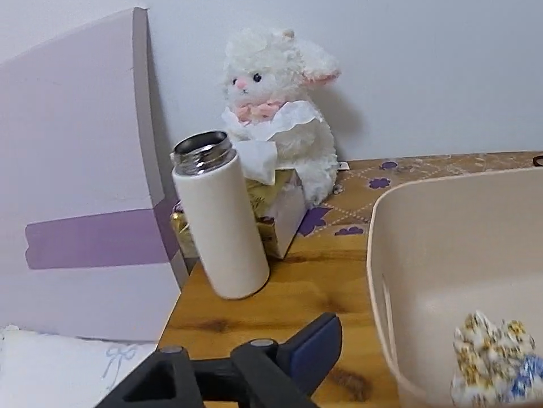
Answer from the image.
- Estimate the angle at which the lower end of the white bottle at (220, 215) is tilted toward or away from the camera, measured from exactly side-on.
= 27° away
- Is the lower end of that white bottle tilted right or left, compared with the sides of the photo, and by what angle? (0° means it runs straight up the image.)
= 16° right
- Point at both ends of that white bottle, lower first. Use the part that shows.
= (246, 296) and (199, 134)
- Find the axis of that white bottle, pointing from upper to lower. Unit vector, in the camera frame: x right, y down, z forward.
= x=0.21, y=0.87, z=0.44
